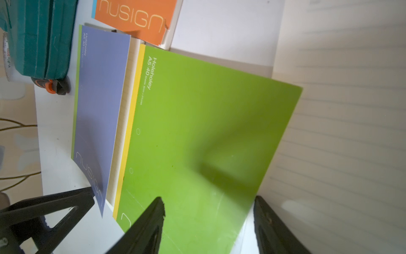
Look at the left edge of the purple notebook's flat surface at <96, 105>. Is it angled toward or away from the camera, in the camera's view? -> Away
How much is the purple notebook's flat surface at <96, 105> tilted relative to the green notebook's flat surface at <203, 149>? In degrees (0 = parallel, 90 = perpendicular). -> 5 deg
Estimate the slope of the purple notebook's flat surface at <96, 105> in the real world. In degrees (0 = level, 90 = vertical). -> 4 deg
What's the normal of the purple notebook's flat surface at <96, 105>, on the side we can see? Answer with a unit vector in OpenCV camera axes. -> [-0.53, 0.06, -0.85]
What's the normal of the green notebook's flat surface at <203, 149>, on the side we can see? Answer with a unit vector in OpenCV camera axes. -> [-0.47, 0.10, -0.88]
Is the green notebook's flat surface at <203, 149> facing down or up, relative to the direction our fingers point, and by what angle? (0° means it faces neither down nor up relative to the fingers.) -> 20 deg up
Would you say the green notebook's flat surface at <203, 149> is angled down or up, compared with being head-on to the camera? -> Down
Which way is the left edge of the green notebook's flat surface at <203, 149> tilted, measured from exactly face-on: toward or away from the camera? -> Away
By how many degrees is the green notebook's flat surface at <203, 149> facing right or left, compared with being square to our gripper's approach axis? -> 29 deg left
